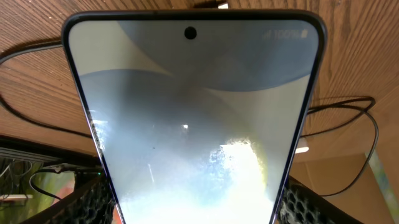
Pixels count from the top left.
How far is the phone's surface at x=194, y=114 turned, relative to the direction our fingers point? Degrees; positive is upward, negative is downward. -2
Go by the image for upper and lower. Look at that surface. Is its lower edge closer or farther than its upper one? Farther.
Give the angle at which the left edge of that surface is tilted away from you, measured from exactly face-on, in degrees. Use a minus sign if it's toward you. 4
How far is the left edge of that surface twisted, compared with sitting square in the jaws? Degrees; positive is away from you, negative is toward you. 2
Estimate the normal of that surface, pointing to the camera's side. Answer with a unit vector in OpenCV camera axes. (-0.04, 0.47, -0.88)
